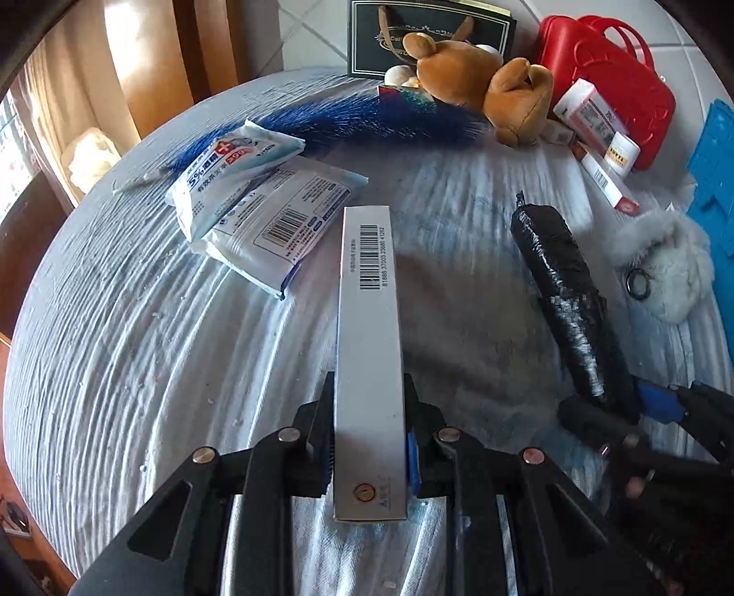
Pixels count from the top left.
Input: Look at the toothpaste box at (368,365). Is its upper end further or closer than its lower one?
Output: further
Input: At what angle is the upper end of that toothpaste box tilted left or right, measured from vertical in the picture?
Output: 0 deg
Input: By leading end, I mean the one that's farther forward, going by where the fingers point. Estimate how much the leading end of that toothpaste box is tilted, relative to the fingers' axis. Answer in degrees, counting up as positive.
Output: 45
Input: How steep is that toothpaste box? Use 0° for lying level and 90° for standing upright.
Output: 1 deg
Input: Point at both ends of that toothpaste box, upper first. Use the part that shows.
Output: (366,206) and (368,522)
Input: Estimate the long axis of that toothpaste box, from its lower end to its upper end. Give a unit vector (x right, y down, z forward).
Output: [-0.01, -0.85, 0.53]
